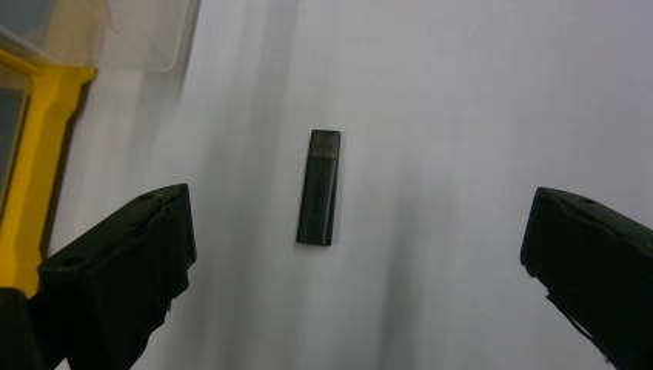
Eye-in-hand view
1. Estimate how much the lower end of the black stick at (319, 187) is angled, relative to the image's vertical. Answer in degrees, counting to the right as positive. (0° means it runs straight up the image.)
-7
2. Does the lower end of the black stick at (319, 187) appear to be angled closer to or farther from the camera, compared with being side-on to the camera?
Closer.
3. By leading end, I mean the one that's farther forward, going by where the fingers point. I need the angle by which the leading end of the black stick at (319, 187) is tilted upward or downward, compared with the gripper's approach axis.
62 degrees up.
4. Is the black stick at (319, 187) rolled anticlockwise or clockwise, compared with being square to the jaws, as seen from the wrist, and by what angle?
7 degrees clockwise.
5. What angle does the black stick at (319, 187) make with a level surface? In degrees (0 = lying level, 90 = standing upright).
2 degrees.
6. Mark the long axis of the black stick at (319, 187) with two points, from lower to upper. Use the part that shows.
(312, 245) and (326, 130)
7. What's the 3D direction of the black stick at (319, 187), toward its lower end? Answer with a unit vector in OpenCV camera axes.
(-0.12, 0.98, -0.18)
